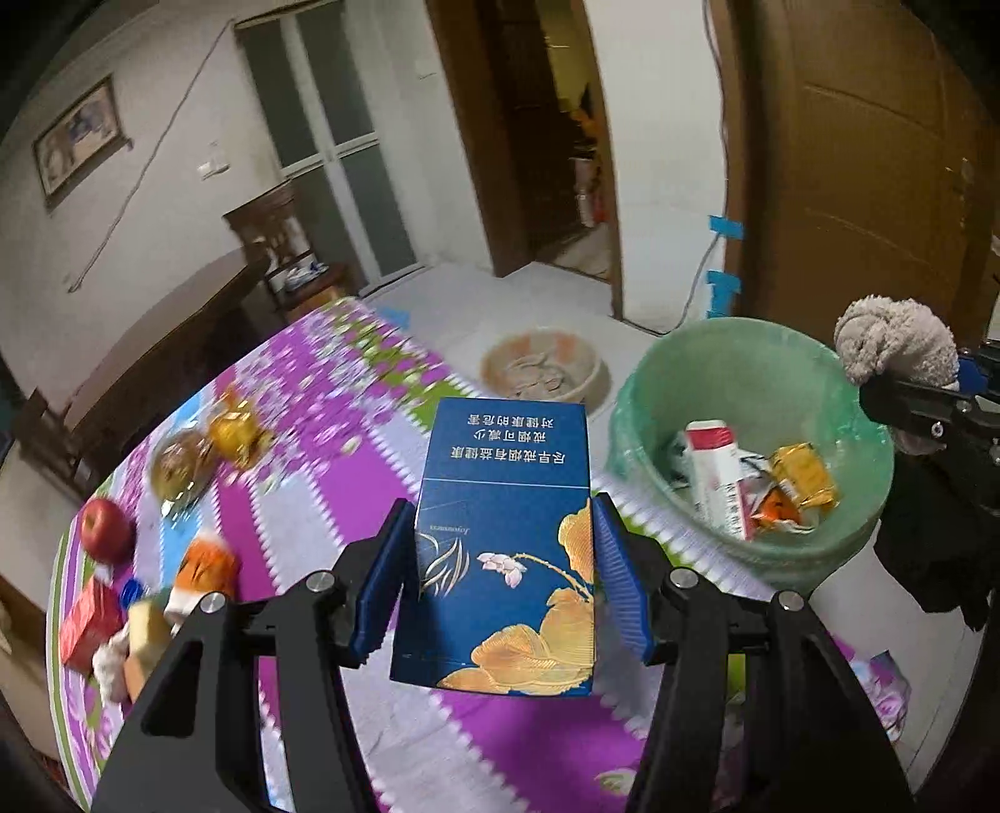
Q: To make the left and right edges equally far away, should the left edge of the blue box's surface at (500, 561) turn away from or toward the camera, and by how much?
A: Turn it toward the camera by 2°.
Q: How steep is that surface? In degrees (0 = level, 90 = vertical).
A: 14°.
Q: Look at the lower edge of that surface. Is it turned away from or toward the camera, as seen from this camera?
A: Toward.
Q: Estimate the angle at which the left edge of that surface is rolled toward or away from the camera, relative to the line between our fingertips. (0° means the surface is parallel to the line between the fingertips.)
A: Away by 2°.
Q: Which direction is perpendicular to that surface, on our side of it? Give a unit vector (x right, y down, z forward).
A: x=-0.03, y=-0.62, z=-0.79
